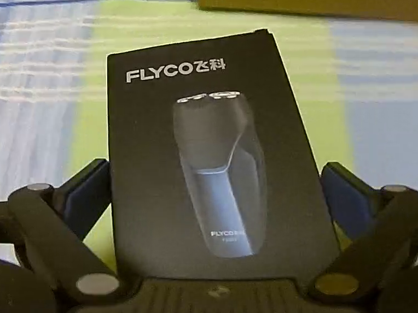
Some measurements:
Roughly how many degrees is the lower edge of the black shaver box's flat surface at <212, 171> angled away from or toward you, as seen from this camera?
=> Toward by 19°.
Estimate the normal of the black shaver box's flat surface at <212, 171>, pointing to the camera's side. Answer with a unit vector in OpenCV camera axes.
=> [-0.04, -0.36, -0.93]
